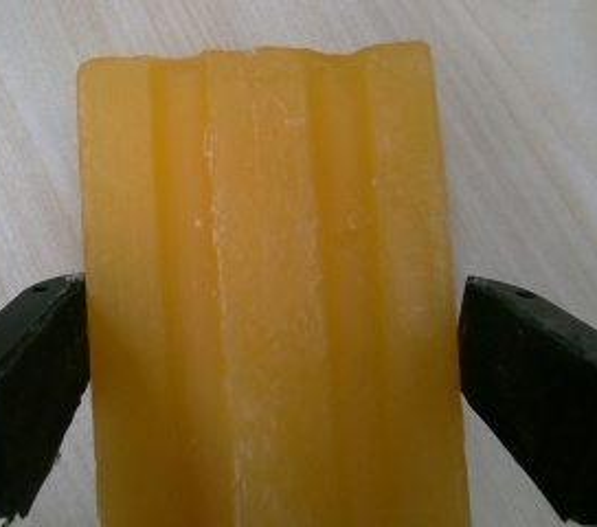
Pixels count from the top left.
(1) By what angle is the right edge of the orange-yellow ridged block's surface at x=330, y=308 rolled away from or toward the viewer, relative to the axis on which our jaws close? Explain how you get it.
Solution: Normal (right, down, forward): (0.23, -0.04, -0.97)
Line between the fingertips: (0.99, 0.01, 0.16)
Result: 4° away.
